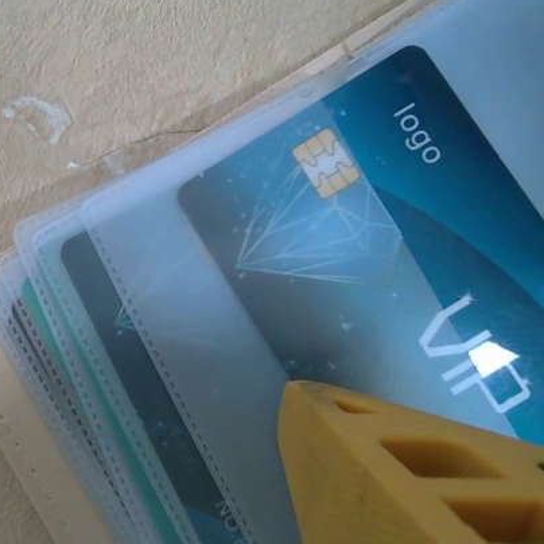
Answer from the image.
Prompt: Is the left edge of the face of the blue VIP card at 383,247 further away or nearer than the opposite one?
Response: nearer

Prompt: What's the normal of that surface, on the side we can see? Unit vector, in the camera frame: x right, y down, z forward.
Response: x=0.21, y=0.04, z=-0.98

